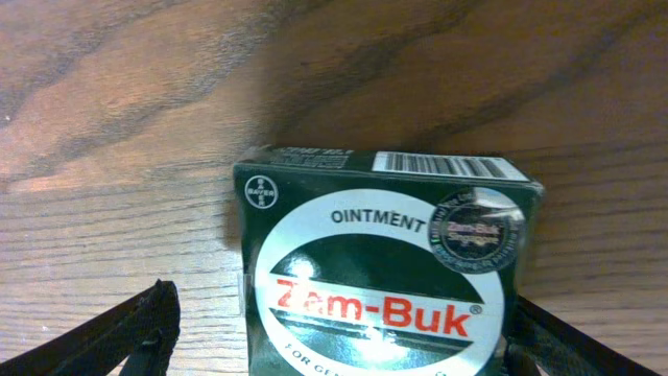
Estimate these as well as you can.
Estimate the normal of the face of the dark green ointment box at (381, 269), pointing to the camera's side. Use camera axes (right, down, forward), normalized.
x=-0.20, y=0.21, z=-0.96
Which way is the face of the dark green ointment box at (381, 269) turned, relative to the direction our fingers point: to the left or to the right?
Left.
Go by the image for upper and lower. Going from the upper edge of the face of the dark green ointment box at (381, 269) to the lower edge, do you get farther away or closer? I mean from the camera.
Farther away.
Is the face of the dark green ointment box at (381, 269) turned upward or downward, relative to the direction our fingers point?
Up.
